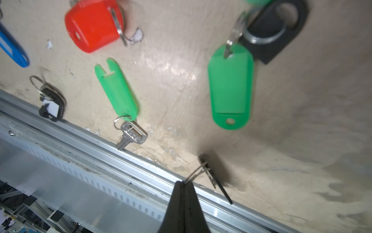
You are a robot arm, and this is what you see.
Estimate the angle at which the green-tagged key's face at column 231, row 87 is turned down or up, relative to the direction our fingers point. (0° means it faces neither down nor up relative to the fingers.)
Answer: 11 degrees down.
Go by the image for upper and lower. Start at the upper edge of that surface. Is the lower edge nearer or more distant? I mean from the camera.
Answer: More distant.
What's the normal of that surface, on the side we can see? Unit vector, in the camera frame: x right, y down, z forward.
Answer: (-0.28, 0.59, -0.76)
